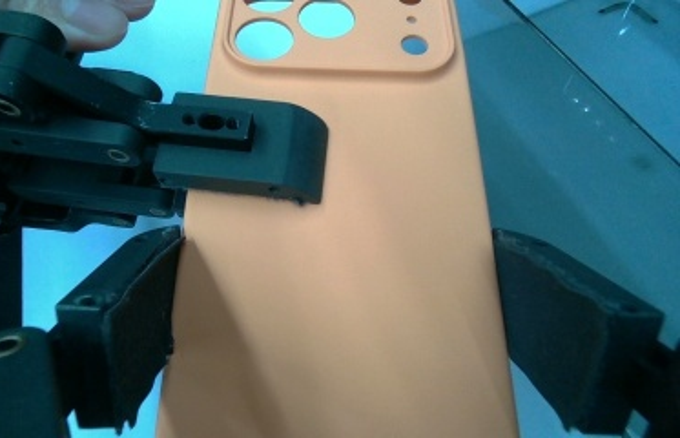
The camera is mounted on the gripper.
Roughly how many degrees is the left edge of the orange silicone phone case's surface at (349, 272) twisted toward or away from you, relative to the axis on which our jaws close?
away by 2 degrees
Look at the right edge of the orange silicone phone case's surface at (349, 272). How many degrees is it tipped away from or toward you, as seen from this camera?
away by 6 degrees
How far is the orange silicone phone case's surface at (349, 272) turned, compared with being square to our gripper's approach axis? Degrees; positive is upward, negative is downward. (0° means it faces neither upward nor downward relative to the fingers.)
33
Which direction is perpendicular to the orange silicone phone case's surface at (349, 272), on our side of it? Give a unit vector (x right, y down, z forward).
x=0.09, y=-0.25, z=-0.96
